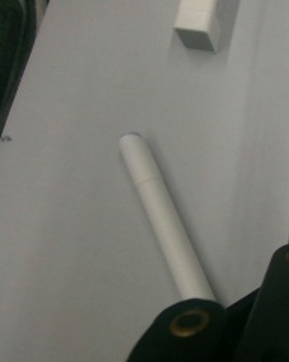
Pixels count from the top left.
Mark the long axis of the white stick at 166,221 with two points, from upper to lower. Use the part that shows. 130,133 and 201,306
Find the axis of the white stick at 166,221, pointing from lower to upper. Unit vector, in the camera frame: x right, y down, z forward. (-0.30, -0.81, 0.50)
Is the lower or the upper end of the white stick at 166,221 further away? The upper end.
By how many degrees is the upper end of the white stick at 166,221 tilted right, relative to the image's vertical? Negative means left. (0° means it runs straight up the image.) -23
